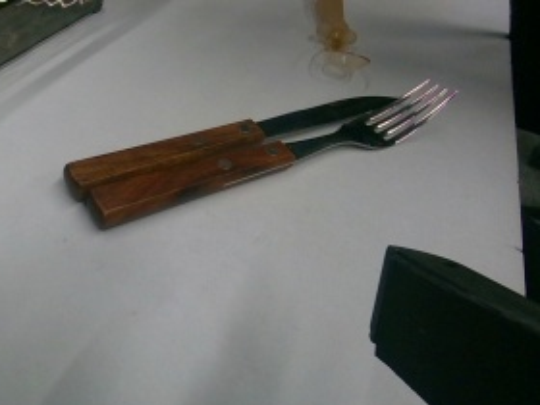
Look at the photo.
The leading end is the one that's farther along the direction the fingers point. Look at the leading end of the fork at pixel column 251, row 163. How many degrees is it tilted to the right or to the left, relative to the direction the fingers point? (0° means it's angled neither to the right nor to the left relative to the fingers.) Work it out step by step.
Ends: right column 459, row 105; left column 88, row 209
Axis, left to right (right, down, forward): [0.72, -0.25, 0.65]
Fingers: [-0.30, -0.24, 0.92]
Result: 64° right

